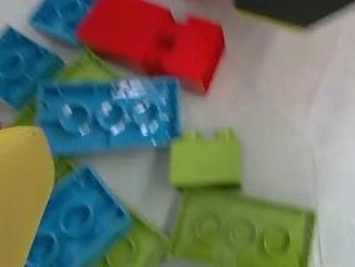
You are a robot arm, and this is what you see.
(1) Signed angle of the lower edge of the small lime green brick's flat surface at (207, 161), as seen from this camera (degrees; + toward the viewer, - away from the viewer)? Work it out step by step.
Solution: Normal (right, down, forward): x=-0.18, y=-0.19, z=-0.97
Result: 8
